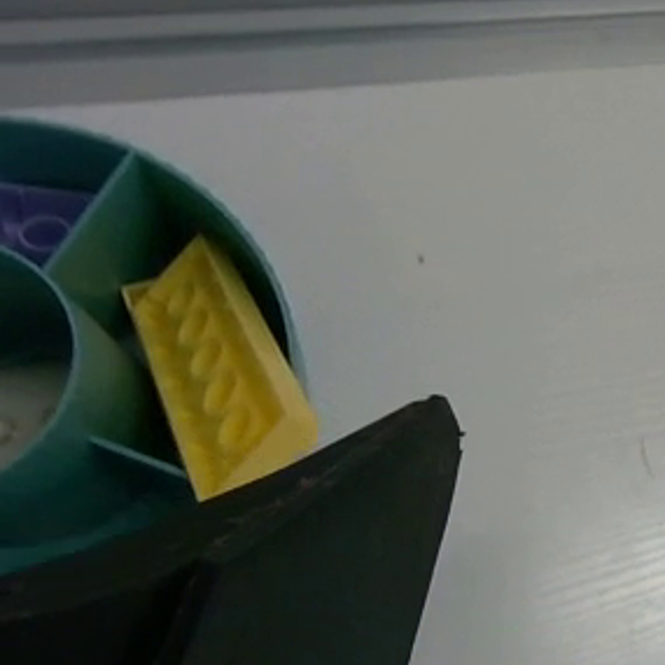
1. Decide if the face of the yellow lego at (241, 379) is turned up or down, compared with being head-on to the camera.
Up
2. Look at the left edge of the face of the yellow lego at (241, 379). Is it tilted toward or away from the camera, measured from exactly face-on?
Away from the camera
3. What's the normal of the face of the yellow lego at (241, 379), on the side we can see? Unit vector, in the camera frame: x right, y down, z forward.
(-0.78, -0.34, -0.52)
